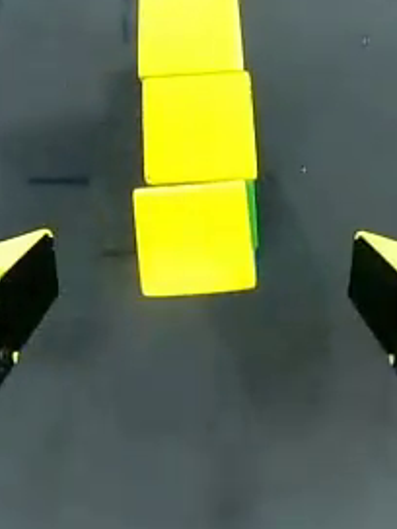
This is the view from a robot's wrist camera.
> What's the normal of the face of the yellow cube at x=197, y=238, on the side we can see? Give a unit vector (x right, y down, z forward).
(-0.04, 0.15, -0.99)
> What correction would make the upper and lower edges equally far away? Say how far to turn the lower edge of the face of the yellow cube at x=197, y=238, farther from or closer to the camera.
Turn it 5 degrees closer to the camera
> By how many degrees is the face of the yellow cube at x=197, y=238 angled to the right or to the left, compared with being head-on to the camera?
2 degrees left
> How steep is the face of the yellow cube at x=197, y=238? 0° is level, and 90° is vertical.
2 degrees
